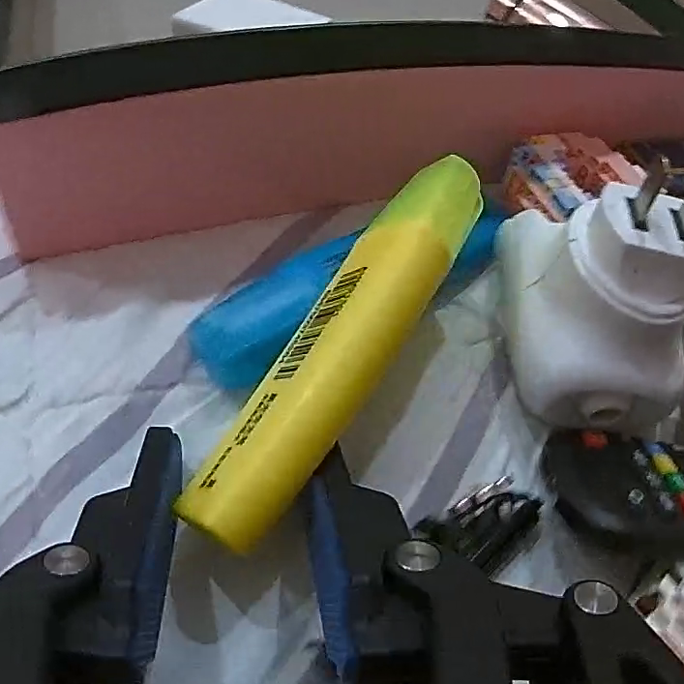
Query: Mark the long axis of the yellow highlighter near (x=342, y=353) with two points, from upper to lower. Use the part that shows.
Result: (x=461, y=157) and (x=212, y=542)
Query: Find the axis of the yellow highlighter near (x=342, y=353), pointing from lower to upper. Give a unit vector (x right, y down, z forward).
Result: (0.49, -0.74, 0.46)
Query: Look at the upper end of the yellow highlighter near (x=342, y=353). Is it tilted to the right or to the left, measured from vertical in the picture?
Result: Right
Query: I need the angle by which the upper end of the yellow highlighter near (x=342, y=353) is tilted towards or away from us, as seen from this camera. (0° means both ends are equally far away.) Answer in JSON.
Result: {"direction": "away", "degrees": 31}
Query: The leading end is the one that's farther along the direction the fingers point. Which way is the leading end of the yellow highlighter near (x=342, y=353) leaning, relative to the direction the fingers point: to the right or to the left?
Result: Right
